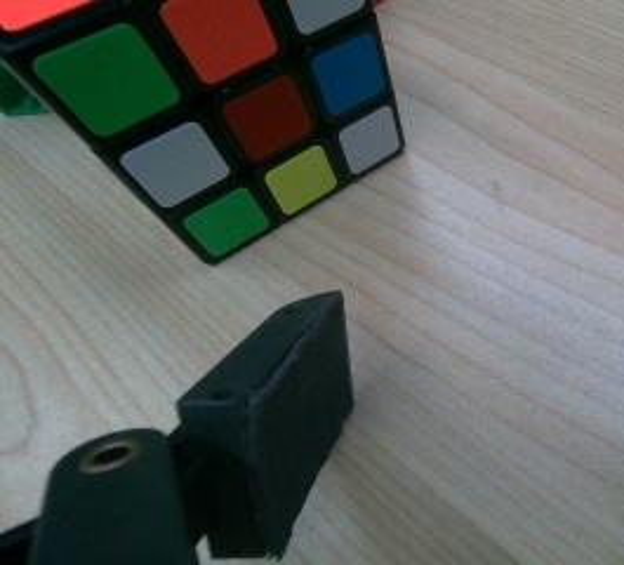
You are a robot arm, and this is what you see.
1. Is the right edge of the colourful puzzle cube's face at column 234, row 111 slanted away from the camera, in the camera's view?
Yes
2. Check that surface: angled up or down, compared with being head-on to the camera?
Down
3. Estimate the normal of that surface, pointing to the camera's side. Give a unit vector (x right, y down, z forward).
(0.45, 0.58, -0.67)
